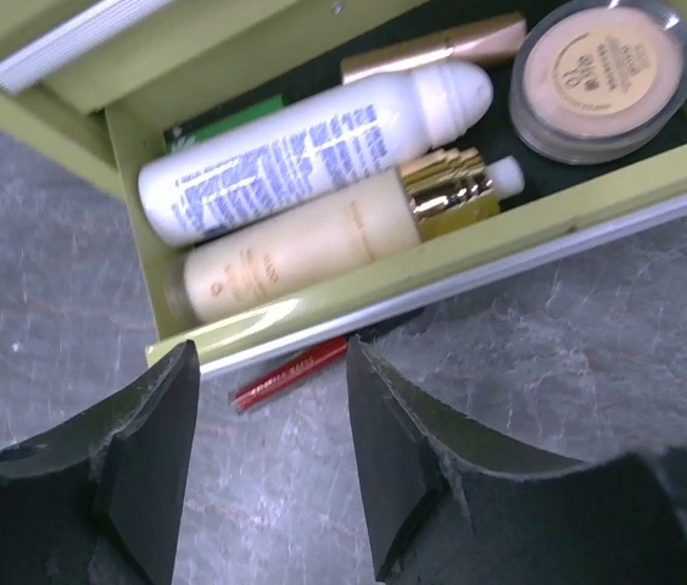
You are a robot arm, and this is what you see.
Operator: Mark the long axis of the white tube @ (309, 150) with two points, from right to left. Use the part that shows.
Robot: (490, 80) and (144, 214)
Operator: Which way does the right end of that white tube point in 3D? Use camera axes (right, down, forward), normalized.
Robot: [0.95, -0.30, -0.13]
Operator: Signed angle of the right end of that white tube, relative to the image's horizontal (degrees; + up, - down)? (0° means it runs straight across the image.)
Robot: 21
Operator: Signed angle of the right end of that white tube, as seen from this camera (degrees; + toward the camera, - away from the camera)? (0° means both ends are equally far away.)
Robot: 7
